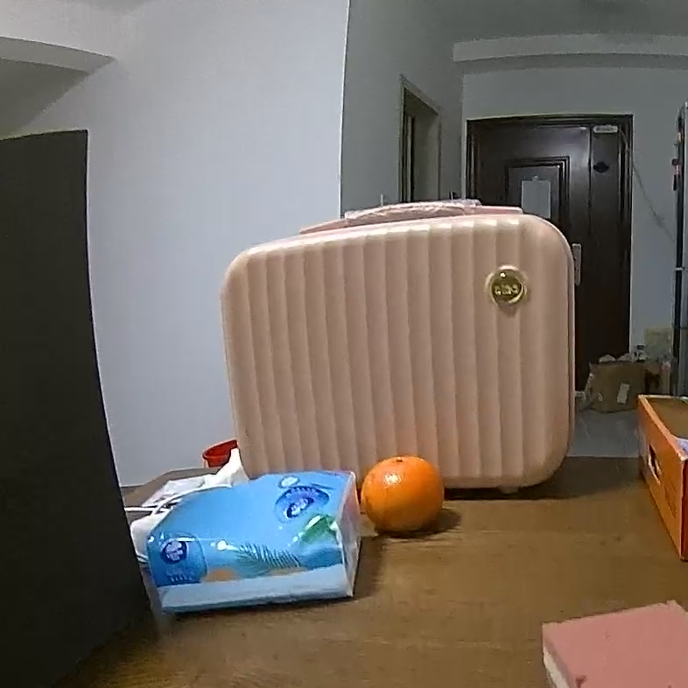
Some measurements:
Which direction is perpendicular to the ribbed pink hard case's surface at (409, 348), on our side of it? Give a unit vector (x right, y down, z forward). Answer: [-0.34, 0.11, -0.93]
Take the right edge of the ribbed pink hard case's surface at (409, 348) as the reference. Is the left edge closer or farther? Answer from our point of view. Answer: Farther.
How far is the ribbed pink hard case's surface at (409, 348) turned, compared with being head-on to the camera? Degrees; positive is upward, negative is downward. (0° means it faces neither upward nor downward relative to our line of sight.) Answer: -7
